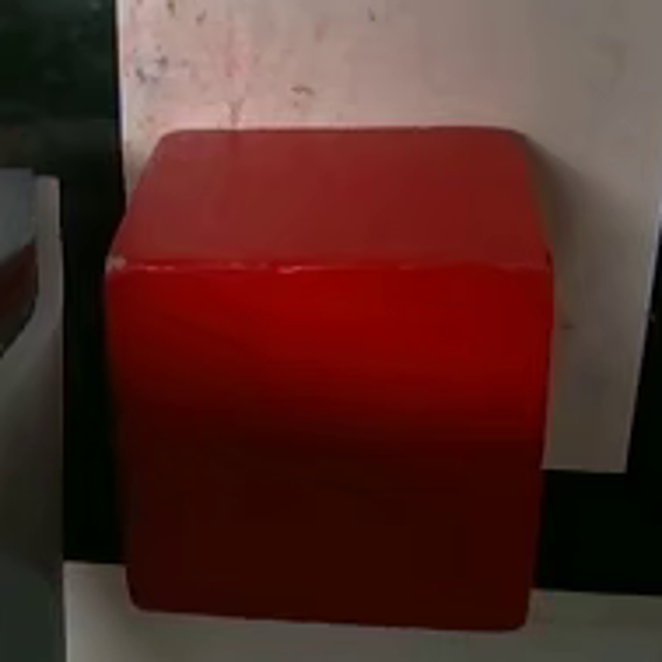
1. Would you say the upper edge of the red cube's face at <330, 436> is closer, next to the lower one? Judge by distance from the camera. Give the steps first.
Normal (right, down, forward): x=-0.03, y=0.38, z=-0.93
Result: Yep
